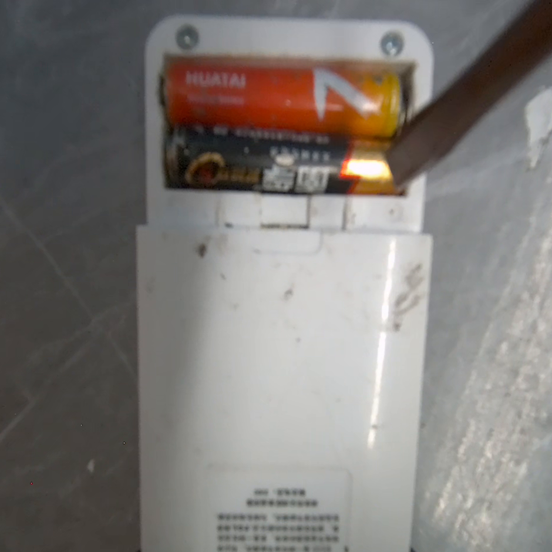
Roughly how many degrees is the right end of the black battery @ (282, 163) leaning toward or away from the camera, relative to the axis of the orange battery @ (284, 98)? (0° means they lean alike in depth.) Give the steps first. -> Ends: right (400, 170); left (165, 156)
Axis, left to right (right, down, forward): [1.00, 0.05, 0.01]
Other ends: right (406, 107); left (162, 89)
Other axis, left to right: [1.00, 0.06, 0.01]
Result: 0°
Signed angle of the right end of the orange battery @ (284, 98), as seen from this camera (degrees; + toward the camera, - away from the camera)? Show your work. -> Ends: right (406, 107); left (162, 89)
Axis, left to right (right, down, forward): [1.00, 0.06, 0.01]
Result: -1
